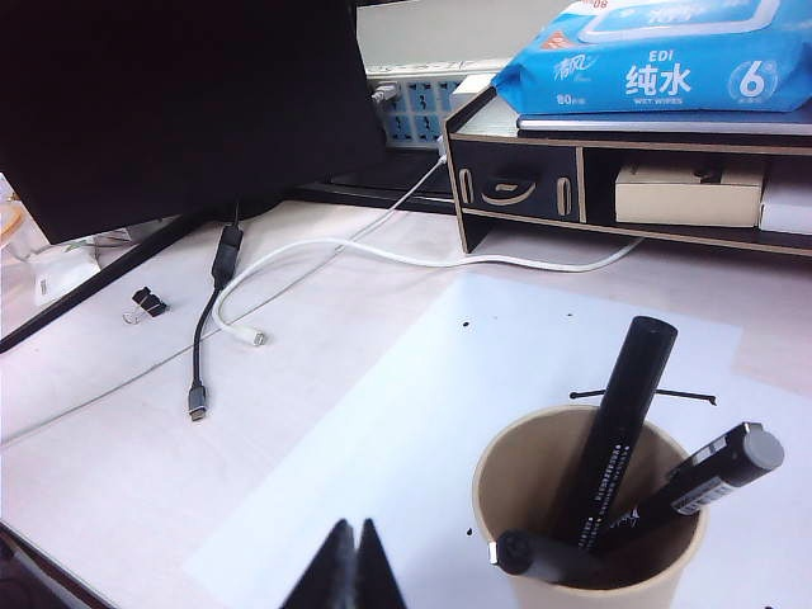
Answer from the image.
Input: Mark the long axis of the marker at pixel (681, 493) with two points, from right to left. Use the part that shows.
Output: (771, 433) and (596, 550)
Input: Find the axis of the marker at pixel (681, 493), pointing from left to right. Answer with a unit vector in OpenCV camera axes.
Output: (0.14, -0.60, -0.79)
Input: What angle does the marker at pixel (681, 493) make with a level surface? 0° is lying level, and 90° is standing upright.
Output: 64°
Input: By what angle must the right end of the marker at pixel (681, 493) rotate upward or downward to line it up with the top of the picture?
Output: turn it 34° down
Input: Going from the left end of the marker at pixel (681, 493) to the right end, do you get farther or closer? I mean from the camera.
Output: closer
